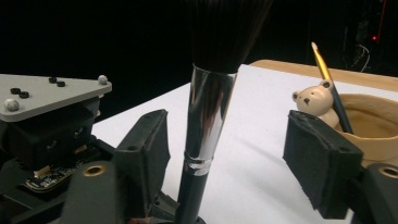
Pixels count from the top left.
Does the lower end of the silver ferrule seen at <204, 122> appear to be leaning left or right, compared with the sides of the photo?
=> left
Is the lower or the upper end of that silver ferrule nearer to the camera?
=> the upper end
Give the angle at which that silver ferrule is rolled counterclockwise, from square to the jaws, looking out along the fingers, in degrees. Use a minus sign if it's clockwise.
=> -9
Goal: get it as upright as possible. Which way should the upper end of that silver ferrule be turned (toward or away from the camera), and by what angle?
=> turn it away from the camera by 6 deg
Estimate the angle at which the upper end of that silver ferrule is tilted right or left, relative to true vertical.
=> right by 19 deg
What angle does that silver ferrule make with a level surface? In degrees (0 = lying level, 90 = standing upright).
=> 70 deg
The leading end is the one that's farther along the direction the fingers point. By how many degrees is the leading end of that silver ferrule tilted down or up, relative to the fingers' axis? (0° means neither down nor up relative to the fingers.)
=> down by 75 deg
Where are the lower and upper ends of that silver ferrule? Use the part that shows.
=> <195, 175> and <214, 69>
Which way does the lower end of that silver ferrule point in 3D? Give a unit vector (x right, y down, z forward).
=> x=-0.13, y=0.85, z=0.51
